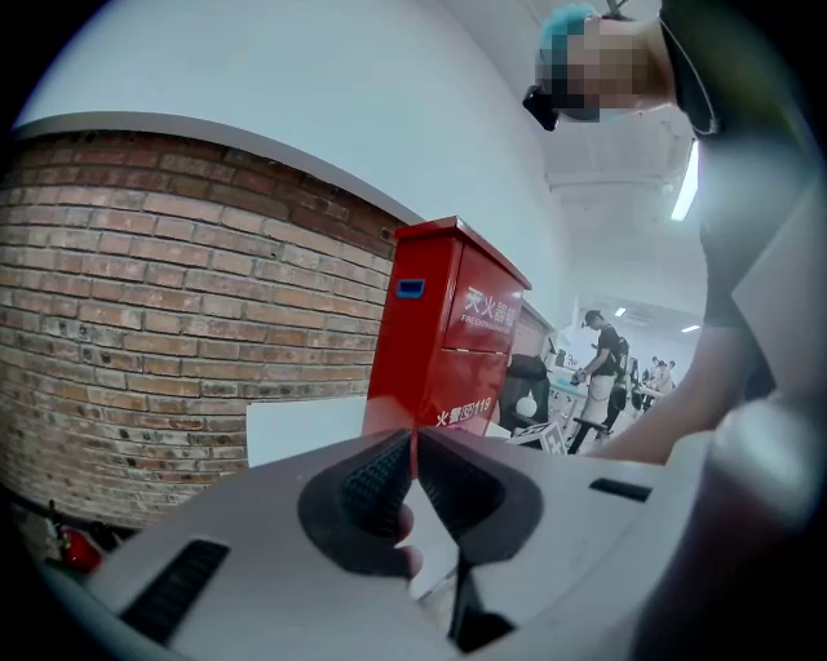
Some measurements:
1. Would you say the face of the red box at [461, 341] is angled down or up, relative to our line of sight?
Down
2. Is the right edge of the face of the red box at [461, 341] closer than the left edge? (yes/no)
No
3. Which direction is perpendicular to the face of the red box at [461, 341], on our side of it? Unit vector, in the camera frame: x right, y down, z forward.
(0.60, 0.19, -0.77)
